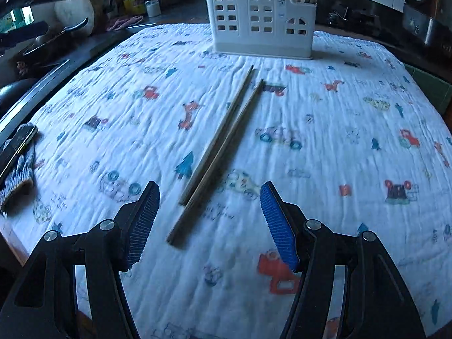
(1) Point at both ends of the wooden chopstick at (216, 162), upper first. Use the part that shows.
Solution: (261, 78) and (168, 243)
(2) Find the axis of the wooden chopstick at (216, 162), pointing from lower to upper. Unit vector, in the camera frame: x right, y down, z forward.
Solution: (0.39, -0.76, 0.51)
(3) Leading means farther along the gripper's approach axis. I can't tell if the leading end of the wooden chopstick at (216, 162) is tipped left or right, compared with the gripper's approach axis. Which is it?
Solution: right
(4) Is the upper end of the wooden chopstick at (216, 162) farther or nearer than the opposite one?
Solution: farther
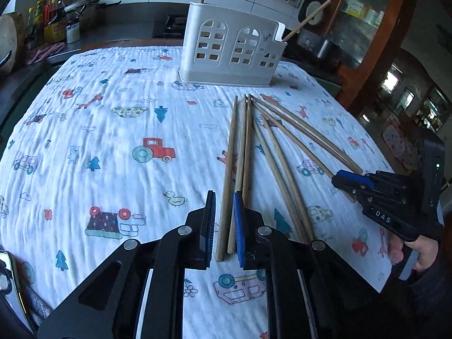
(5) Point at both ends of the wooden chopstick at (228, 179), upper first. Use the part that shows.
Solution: (235, 95) and (220, 261)
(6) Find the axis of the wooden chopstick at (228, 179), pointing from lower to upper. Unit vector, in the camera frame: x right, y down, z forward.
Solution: (0.08, -0.80, 0.59)
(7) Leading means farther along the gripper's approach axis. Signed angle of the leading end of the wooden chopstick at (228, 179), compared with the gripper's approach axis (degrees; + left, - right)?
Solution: -6
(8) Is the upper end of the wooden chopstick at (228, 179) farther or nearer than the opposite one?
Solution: farther
